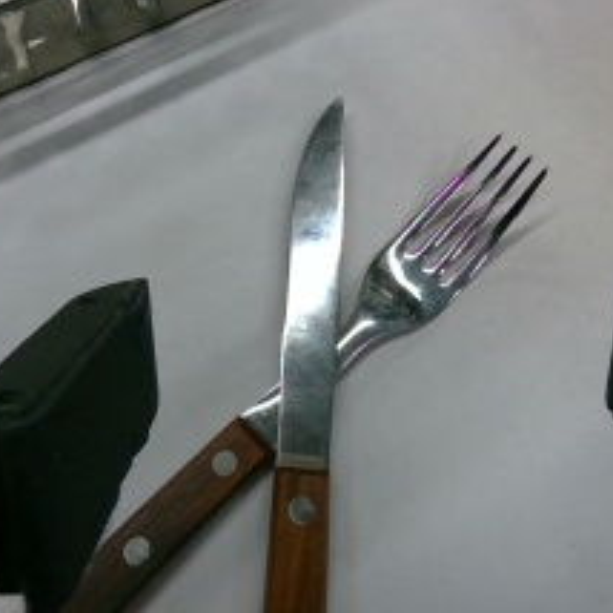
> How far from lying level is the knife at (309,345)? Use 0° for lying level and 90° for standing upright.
4 degrees
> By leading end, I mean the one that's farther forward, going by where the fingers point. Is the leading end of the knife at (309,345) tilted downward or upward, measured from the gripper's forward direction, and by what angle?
Up by 47 degrees
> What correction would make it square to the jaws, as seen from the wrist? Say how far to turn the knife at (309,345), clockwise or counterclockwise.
Turn it CCW by 3 degrees
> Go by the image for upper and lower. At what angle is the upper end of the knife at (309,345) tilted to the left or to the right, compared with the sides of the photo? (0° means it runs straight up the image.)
Right by 4 degrees
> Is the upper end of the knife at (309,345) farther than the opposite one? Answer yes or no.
Yes
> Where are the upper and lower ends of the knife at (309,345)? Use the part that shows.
(324,100) and (293,612)
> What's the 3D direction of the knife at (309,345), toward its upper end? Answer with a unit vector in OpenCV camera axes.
x=0.06, y=-0.93, z=0.37
